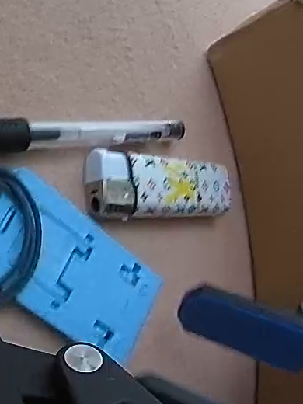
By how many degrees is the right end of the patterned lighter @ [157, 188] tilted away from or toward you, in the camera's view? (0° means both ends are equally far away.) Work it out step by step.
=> Ends: right [232, 190]; left [82, 185]
Axis, left to right (right, down, forward): (0.68, 0.02, 0.73)
Result: away by 49 degrees
